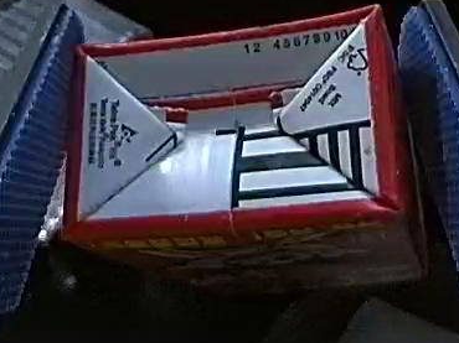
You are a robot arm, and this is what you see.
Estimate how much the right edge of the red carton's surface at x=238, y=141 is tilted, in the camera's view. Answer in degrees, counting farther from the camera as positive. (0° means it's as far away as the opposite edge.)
-16
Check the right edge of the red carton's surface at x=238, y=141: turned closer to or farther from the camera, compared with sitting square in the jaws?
closer
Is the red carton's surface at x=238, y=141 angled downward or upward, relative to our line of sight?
up
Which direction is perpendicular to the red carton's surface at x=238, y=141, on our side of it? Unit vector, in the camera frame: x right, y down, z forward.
[-0.26, -0.36, -0.90]
